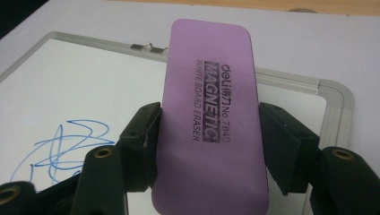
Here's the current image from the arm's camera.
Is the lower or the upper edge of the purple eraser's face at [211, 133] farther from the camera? upper
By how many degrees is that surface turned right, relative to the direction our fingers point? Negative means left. 4
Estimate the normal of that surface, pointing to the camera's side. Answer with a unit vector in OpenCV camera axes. [0.07, -0.29, -0.96]
